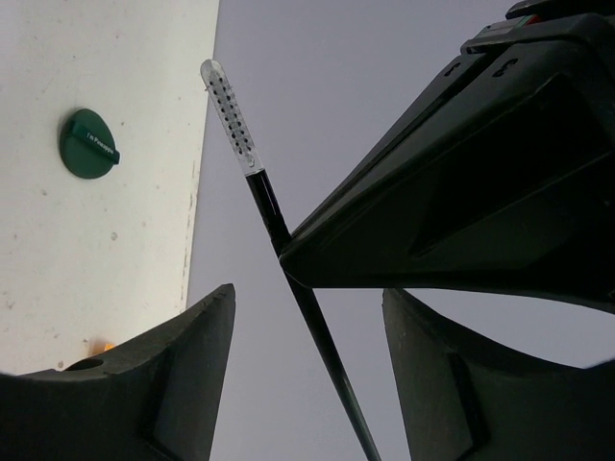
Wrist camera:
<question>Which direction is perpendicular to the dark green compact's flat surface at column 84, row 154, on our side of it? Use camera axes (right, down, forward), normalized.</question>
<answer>(0.92, 0.32, -0.23)</answer>
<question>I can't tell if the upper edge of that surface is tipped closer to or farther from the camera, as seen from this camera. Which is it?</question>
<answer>Closer.</answer>
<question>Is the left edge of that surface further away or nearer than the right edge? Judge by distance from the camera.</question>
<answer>Nearer.</answer>
